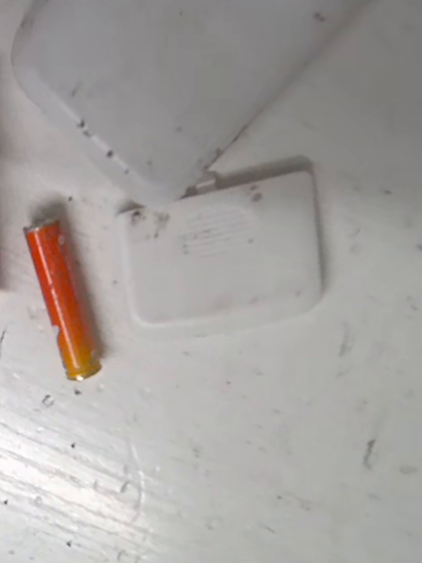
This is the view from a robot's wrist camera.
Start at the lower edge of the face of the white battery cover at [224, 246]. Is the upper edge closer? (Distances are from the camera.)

Yes

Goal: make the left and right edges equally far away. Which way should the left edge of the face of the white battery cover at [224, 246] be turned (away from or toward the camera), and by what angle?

Turn it 7 deg away from the camera

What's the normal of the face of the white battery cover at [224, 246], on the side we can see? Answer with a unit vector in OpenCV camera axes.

(0.11, 0.20, -0.97)

